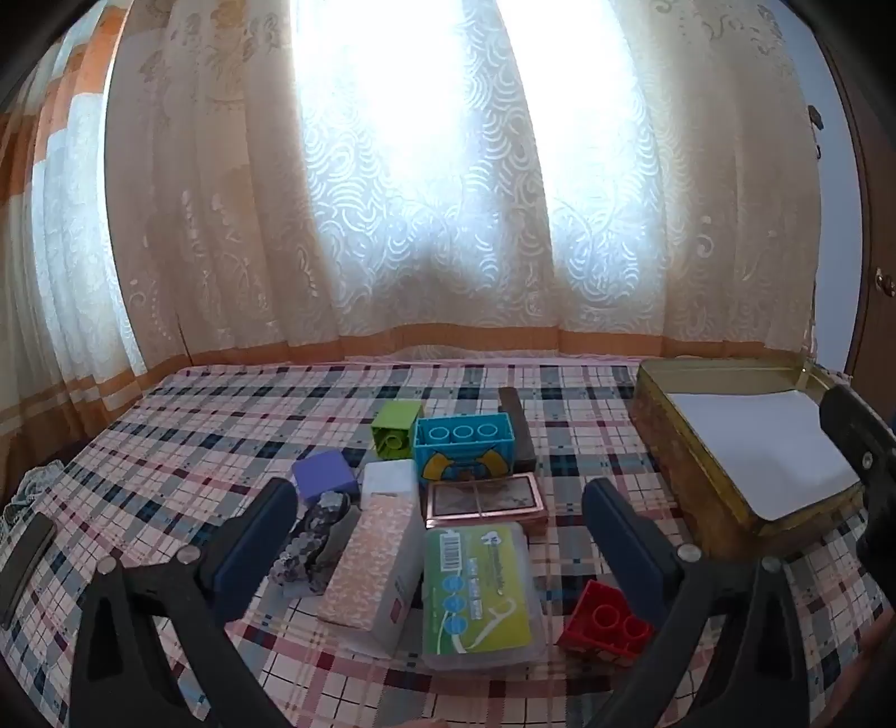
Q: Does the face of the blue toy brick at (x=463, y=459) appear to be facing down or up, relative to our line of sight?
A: down
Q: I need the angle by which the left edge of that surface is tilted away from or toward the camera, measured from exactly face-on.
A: toward the camera by 4 degrees
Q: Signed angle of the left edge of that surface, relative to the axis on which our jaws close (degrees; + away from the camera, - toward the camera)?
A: 1
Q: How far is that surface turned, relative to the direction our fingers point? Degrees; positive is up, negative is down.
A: -9
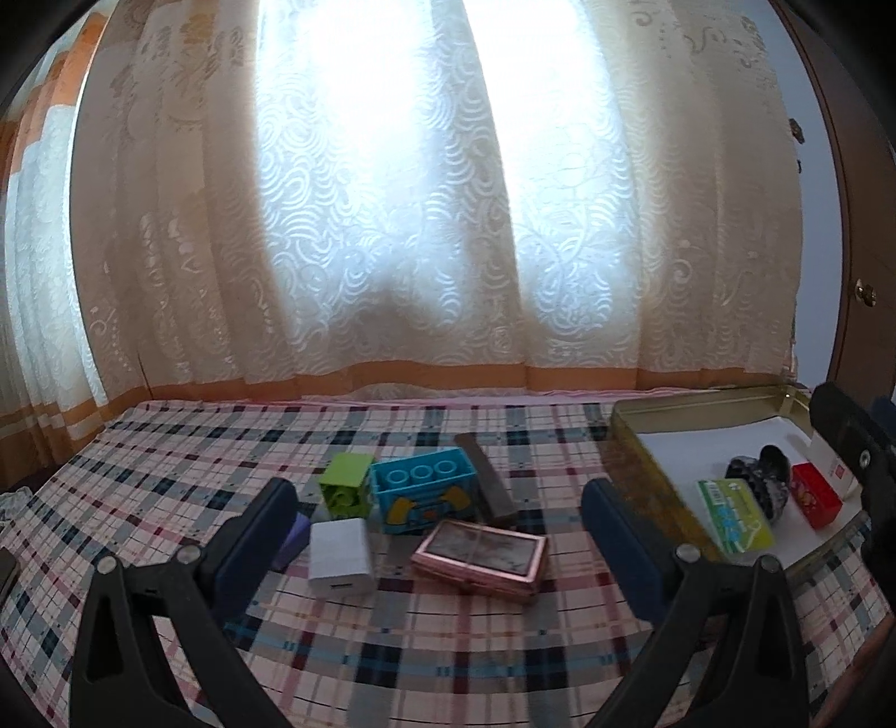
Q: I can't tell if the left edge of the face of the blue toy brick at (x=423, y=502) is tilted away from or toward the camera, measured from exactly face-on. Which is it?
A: toward the camera
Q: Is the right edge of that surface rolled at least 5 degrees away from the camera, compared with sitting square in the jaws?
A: yes
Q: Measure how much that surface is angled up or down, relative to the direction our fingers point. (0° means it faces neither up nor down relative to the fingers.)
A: down by 6 degrees
